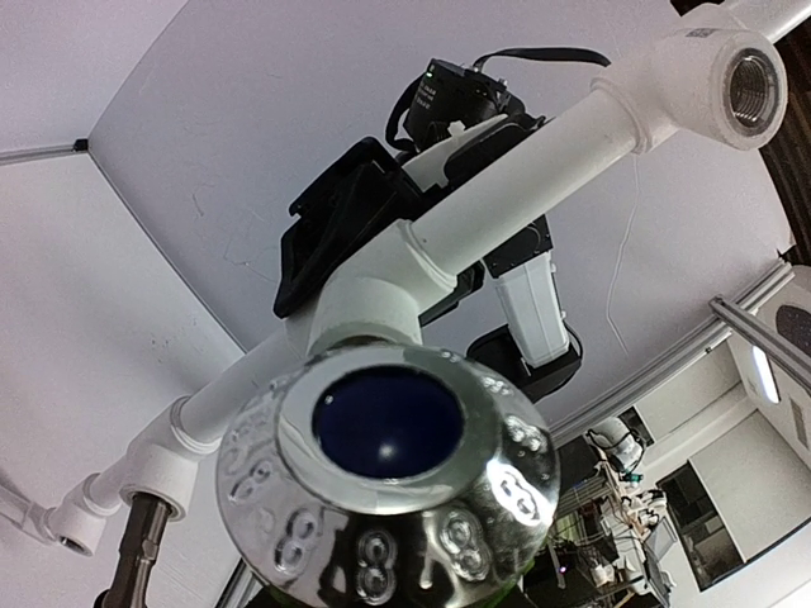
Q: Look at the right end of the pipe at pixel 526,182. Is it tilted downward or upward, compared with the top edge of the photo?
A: up
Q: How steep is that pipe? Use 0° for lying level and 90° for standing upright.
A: 86°
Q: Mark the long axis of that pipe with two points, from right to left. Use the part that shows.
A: 626,112 and 426,254
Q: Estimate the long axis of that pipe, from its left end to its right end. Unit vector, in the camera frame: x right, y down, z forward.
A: [0.77, -0.53, -0.36]
